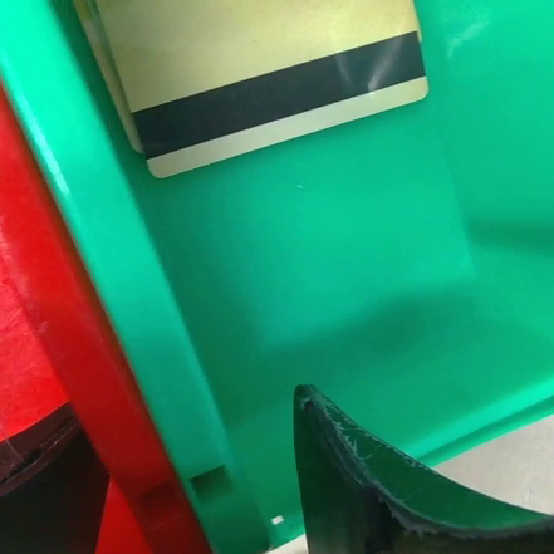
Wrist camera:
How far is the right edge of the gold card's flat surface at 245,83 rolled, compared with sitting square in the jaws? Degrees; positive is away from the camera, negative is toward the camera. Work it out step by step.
Normal (right, down, forward): [0.29, 0.18, -0.94]
Line between the fingertips: [1.00, 0.01, 0.09]
Result: 12
